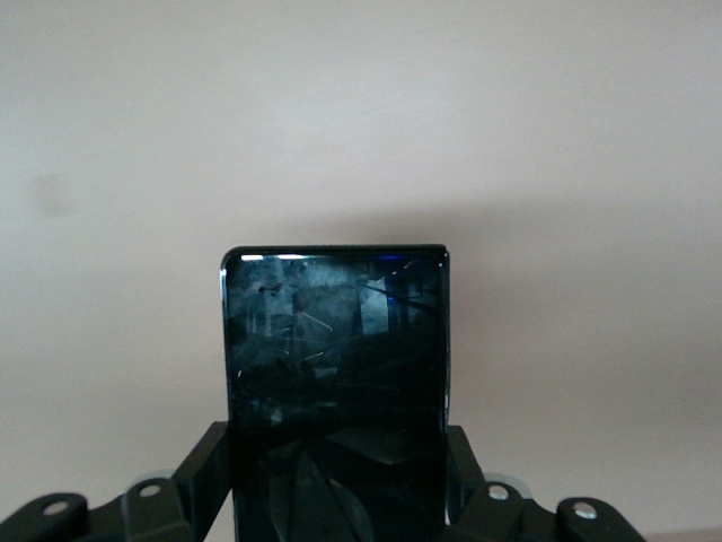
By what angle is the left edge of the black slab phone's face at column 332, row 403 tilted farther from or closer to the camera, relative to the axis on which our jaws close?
4° farther from the camera.
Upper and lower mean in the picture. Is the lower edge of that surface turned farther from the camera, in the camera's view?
Yes.
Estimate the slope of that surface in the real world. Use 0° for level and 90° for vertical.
8°.
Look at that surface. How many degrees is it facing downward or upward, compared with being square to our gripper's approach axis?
1° downward.
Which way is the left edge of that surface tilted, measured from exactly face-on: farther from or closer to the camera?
Farther from the camera.
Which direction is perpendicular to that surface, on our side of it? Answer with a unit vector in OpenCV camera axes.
x=-0.08, y=0.10, z=-0.99
